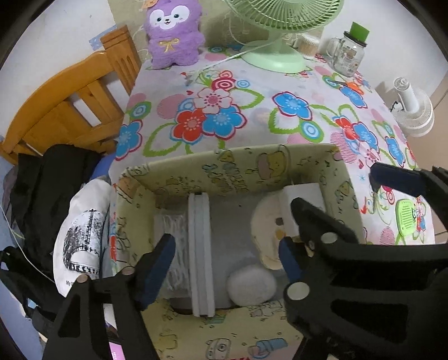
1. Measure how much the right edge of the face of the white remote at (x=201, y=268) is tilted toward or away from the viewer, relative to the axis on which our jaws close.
0°.
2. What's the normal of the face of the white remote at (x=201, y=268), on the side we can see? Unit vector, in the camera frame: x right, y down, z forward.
[0.01, -0.40, -0.92]
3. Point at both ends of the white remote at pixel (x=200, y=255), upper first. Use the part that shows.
(x=197, y=193) and (x=204, y=317)
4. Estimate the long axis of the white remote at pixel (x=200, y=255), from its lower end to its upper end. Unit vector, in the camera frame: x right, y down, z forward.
[-0.06, -0.92, 0.40]
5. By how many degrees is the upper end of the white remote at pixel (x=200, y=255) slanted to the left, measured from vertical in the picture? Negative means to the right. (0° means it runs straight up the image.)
3
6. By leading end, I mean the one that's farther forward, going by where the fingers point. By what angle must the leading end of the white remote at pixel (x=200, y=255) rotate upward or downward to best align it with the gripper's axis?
Turn it down by 55°.
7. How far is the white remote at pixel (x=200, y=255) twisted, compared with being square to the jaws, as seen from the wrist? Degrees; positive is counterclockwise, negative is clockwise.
5
